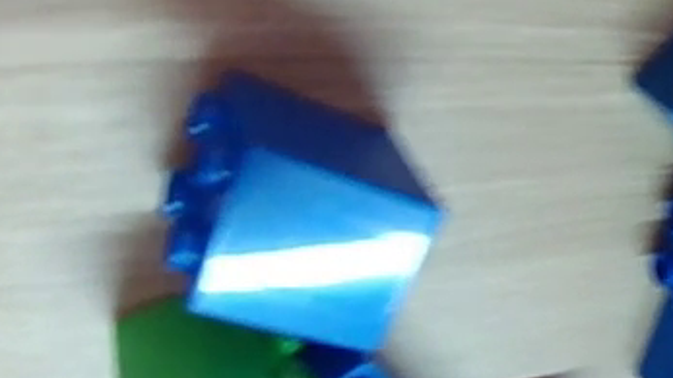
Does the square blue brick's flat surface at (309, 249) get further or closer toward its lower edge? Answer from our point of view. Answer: Further
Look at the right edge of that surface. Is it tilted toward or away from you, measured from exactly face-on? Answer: Away
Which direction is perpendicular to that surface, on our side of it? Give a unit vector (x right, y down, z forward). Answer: x=0.24, y=0.47, z=-0.85
